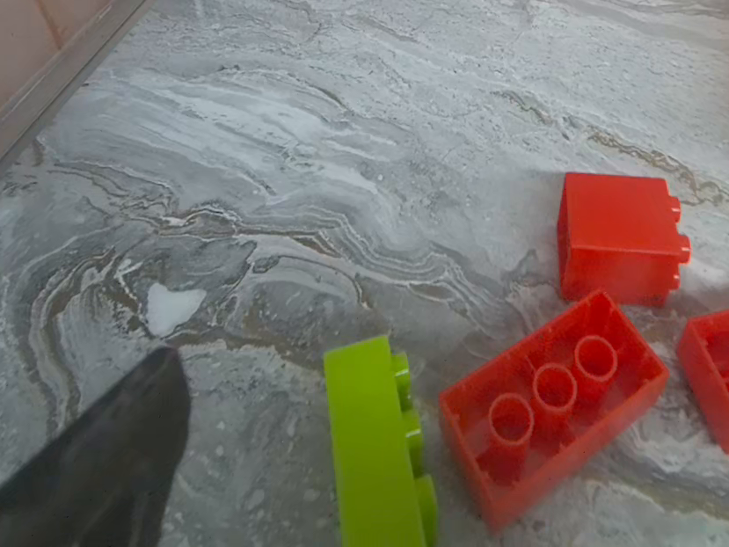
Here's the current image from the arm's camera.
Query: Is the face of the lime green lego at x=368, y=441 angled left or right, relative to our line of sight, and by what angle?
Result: Left by 8 degrees
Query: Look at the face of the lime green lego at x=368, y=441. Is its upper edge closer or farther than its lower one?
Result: Farther
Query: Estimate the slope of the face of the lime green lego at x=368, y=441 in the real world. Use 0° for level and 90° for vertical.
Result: 2 degrees
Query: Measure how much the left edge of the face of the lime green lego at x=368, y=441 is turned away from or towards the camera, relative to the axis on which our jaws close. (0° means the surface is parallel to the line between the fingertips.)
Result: Towards the camera by 1 degree
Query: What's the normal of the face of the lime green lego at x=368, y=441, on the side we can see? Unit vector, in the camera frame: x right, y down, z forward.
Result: (-0.13, -0.55, -0.83)
